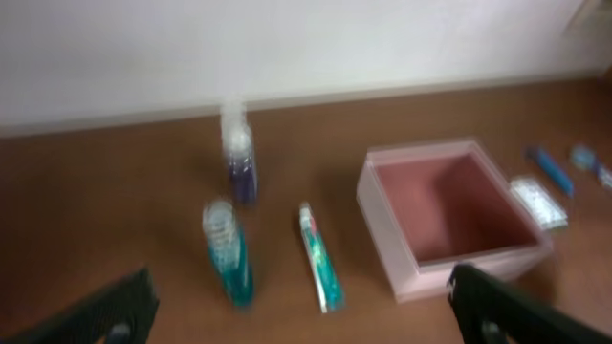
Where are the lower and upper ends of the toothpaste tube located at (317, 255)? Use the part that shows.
(334, 310) and (301, 204)
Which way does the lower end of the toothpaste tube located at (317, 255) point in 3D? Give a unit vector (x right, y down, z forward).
[0.28, 0.80, -0.54]
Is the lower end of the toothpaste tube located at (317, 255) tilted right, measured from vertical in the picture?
yes
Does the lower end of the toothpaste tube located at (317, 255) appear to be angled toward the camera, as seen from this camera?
yes
